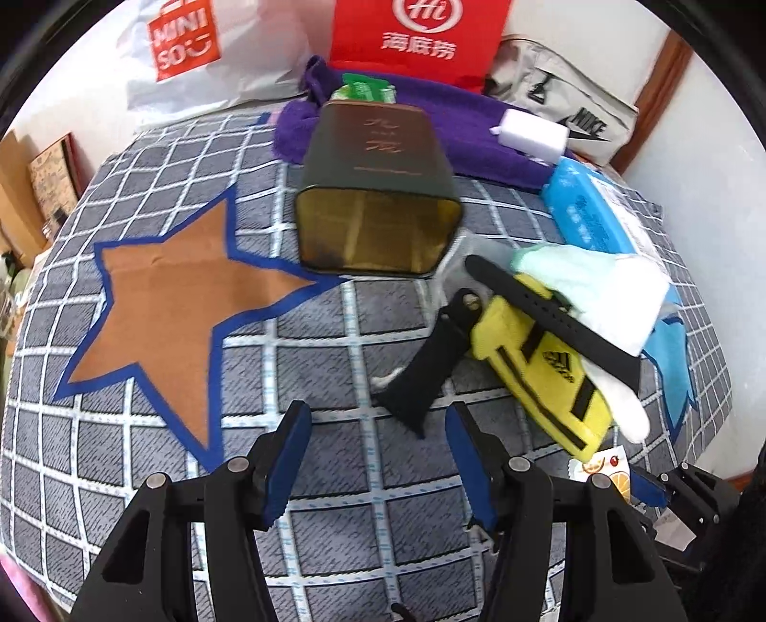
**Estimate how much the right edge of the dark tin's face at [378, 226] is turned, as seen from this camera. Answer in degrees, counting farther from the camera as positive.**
2

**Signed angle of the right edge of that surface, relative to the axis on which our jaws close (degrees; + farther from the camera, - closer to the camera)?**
2

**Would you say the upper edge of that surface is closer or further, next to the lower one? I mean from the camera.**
Closer

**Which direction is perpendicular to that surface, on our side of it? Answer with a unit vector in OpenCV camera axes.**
x=0.03, y=0.88, z=-0.47

